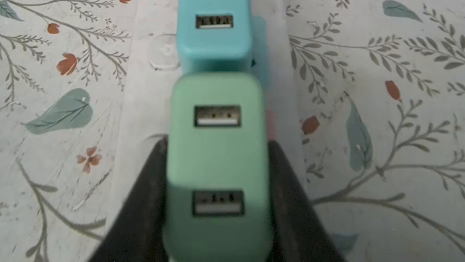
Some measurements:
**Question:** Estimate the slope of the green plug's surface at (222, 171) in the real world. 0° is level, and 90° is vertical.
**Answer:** 3 degrees

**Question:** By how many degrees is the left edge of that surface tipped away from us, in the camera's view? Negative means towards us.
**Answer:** 2

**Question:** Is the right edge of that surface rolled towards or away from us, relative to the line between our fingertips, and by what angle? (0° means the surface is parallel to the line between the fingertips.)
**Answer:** Towards by 3 degrees

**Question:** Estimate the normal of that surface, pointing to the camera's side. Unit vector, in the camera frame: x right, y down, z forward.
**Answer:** x=0.00, y=-0.10, z=-1.00

